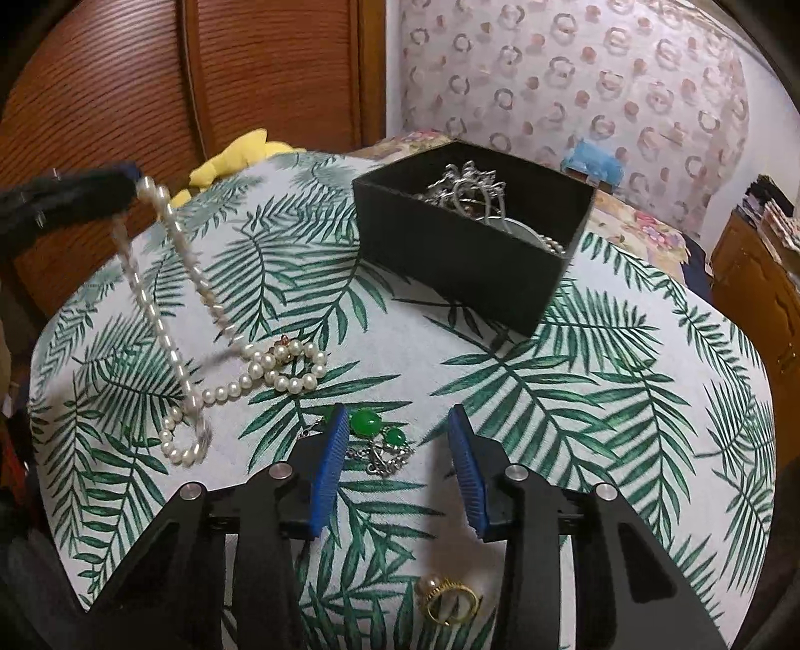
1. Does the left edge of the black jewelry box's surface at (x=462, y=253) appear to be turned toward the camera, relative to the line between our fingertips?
No
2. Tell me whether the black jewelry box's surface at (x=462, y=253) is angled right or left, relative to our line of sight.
Left
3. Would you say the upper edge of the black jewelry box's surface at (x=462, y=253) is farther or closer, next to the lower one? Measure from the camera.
Closer
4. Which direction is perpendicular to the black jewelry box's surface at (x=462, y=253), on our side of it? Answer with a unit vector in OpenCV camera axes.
[-0.61, 0.62, -0.50]
